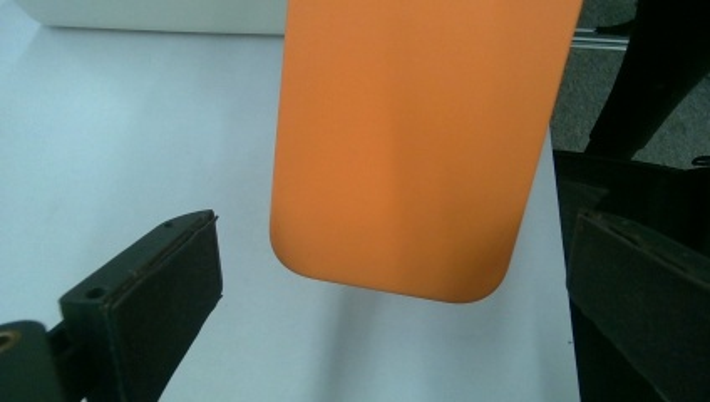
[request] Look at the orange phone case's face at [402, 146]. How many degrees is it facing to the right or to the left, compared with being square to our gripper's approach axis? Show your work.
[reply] Normal (right, down, forward): (-0.10, 0.25, -0.96)
Fingers: (0.00, -0.30, 0.95)
Result: left by 6°
